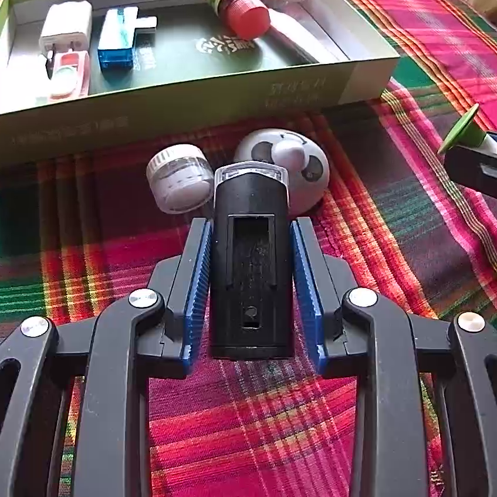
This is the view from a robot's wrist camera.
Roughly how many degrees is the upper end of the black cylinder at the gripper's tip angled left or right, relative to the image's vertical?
Left by 2 deg.

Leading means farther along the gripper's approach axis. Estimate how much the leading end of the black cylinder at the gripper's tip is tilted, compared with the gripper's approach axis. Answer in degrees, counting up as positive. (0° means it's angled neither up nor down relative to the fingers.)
39

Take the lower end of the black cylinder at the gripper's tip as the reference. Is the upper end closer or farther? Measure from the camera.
Farther.

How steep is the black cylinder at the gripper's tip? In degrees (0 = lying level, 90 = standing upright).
5 deg.

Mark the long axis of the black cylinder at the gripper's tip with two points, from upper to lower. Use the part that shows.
(247, 159) and (254, 360)

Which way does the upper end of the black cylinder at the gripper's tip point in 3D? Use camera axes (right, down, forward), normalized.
(-0.03, -0.95, 0.31)

